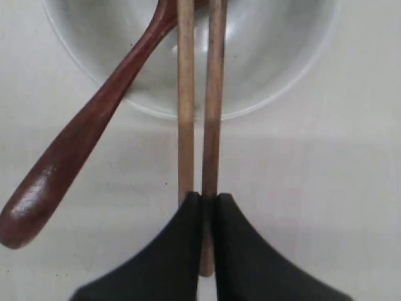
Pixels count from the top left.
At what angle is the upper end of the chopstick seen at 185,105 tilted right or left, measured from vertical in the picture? 0 deg.
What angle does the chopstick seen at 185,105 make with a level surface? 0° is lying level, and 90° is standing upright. 3 deg.
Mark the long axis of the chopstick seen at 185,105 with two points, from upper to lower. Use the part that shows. 185,0 and 185,203
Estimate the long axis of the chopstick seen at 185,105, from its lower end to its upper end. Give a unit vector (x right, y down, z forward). x=0.01, y=-0.99, z=-0.16
